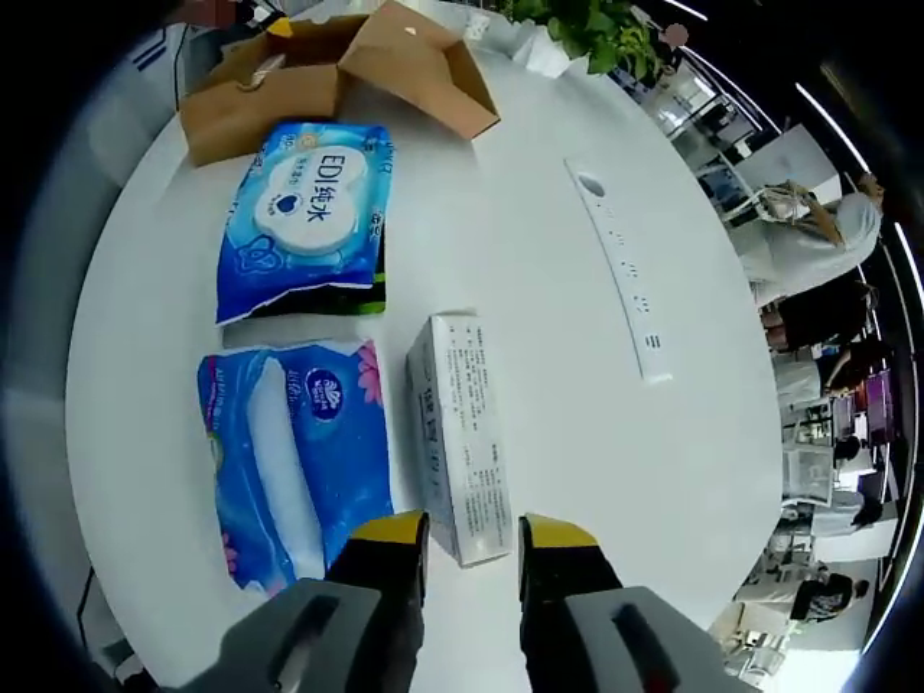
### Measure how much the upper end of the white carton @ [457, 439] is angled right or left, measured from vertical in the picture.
8° left.

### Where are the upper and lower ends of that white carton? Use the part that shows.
[442, 313] and [475, 564]

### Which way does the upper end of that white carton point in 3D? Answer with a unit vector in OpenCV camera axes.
[-0.12, -0.95, 0.27]

